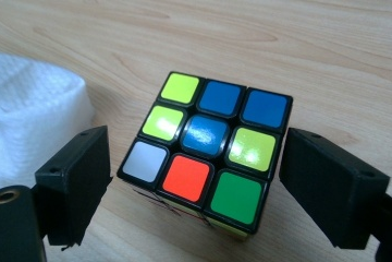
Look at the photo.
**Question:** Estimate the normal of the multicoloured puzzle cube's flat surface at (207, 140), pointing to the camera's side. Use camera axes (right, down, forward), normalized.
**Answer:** (-0.10, -0.40, -0.91)

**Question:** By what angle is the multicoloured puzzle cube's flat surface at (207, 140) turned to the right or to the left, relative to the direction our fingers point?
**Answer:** 15° to the left.

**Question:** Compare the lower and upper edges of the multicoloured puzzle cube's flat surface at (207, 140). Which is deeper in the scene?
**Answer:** The upper edge.

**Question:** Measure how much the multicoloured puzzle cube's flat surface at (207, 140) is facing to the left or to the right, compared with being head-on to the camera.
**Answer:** 3° to the left.

